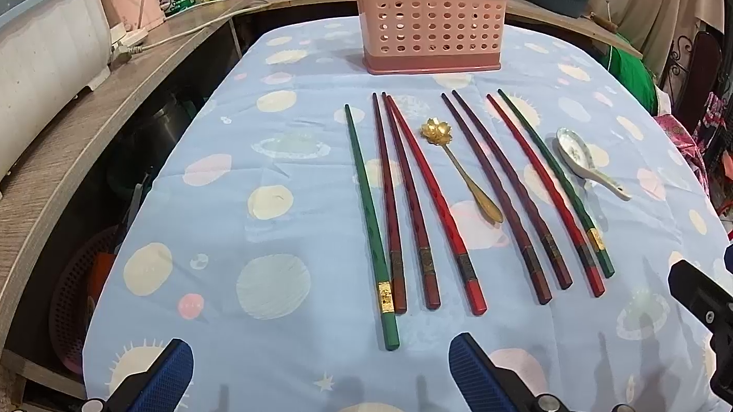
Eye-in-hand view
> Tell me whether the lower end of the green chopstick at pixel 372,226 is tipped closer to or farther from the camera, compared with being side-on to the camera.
Closer to the camera.
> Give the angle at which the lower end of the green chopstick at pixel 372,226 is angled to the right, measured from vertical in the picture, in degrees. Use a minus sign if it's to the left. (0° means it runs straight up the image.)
11
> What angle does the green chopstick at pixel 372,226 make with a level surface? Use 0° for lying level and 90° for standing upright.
1°.
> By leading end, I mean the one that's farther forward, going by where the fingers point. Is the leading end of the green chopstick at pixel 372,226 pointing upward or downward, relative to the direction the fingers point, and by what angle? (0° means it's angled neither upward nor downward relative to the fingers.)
39° upward.
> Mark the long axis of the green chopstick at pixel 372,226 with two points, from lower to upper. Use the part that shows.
393,350 and 345,104
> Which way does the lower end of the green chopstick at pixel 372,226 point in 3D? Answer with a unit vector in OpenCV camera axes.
[0.14, 0.73, -0.66]
